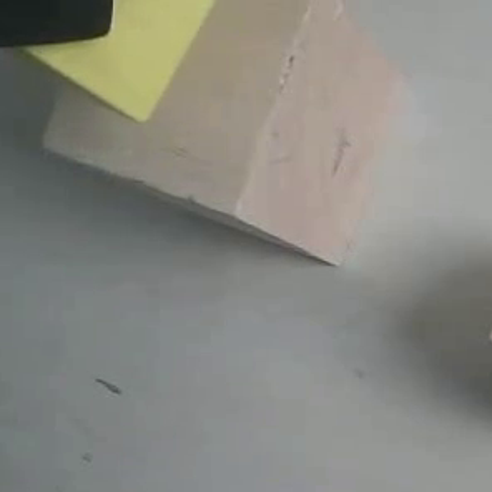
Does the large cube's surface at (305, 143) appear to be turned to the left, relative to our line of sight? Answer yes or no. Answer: no
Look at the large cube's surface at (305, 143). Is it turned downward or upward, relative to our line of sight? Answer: down
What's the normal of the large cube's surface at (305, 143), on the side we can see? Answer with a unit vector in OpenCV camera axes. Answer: [0.79, 0.29, -0.54]
